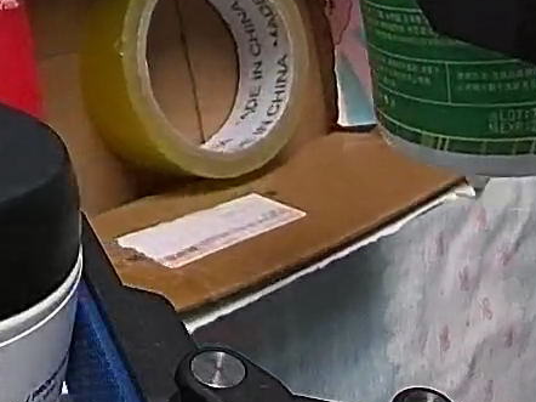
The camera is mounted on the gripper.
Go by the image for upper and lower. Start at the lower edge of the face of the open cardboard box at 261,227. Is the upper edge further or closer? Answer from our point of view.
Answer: further
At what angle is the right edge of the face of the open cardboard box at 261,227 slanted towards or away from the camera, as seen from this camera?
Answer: 1° towards the camera
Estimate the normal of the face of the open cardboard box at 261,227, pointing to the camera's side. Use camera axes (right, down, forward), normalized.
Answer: (-0.02, -0.93, -0.36)
